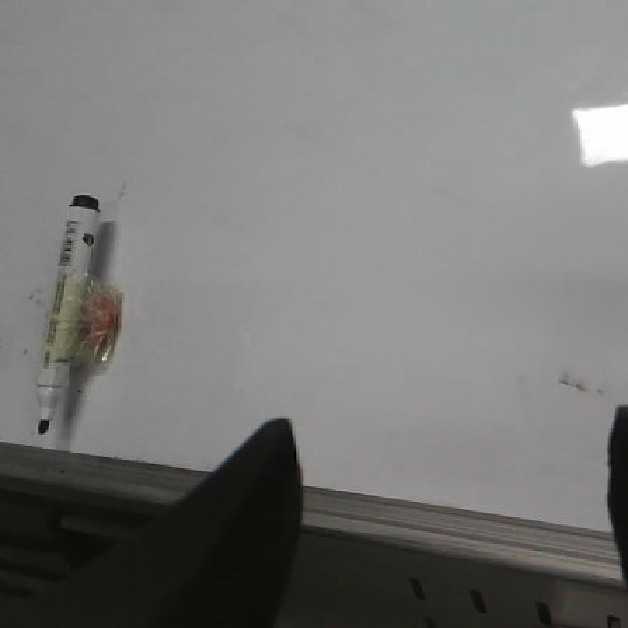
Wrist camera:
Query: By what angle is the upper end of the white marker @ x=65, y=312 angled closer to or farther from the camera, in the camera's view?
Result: farther by 5 degrees
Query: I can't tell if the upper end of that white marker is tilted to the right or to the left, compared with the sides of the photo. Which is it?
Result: right
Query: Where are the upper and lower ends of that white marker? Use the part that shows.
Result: x=86, y=195 and x=44, y=433
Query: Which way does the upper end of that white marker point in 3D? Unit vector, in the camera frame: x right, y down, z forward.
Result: (0.10, -0.99, 0.12)
